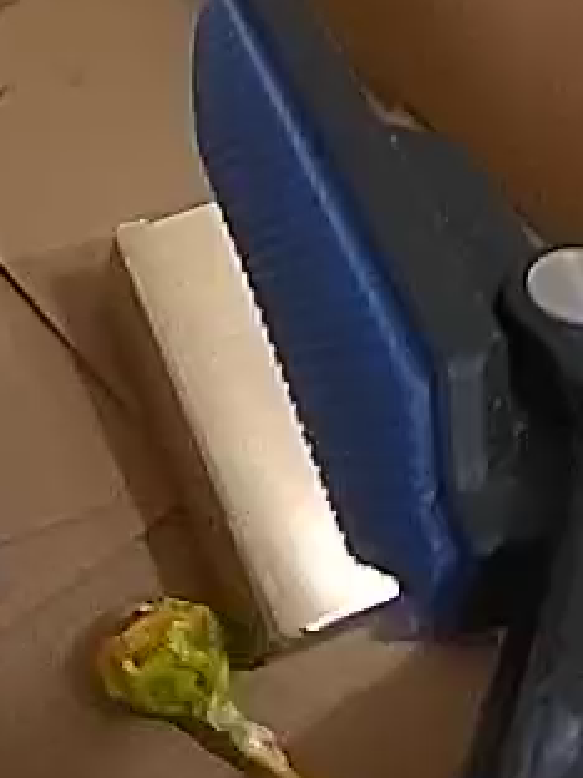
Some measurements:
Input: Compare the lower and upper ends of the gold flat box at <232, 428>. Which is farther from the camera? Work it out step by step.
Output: Ends: upper <151, 213>; lower <311, 641>
Axis, lower to upper (right, down, forward): [-0.37, -0.89, 0.25]
Result: upper
